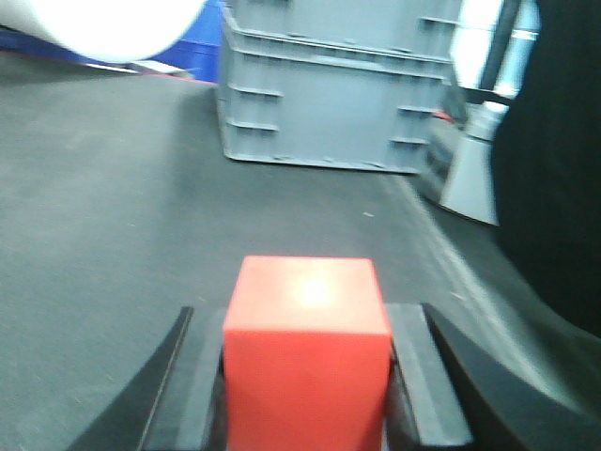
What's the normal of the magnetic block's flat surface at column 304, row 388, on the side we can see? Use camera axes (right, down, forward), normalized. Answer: (0.00, 0.38, -0.93)
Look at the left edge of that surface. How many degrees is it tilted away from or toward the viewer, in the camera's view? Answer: Toward by 1°
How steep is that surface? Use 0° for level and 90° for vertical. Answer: 84°
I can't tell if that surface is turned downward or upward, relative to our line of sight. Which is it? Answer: Down
